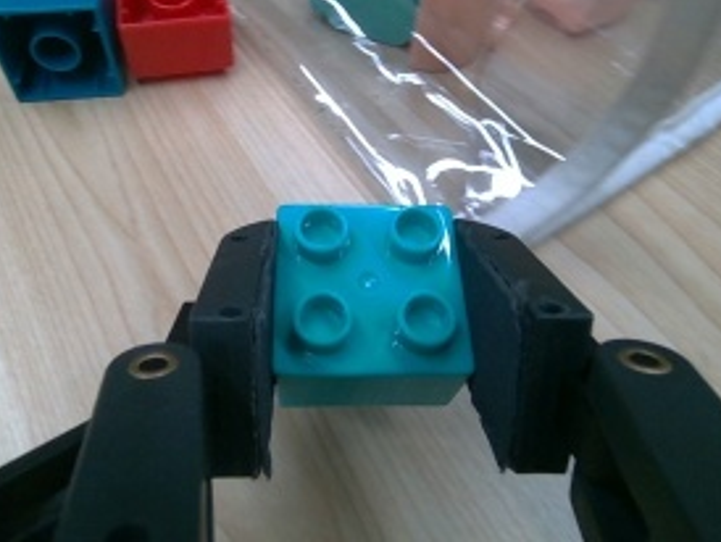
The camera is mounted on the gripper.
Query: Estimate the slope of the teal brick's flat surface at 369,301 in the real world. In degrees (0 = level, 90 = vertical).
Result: 4 degrees
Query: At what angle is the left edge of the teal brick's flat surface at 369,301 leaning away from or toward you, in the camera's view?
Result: Toward me by 8 degrees
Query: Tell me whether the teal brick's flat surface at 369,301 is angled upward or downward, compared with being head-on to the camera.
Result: Upward
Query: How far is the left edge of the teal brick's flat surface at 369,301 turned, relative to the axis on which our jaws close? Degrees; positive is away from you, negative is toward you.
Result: -2
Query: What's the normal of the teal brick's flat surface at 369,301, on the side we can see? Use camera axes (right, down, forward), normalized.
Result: (0.10, -0.54, -0.84)
